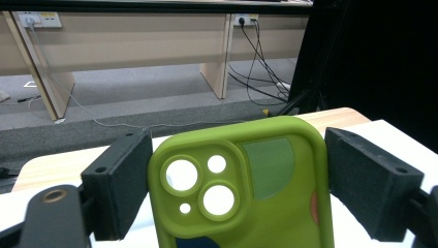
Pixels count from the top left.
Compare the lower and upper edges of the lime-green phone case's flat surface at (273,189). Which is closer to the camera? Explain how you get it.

Normal (right, down, forward): (0.01, 0.10, -0.99)
Result: Upper.

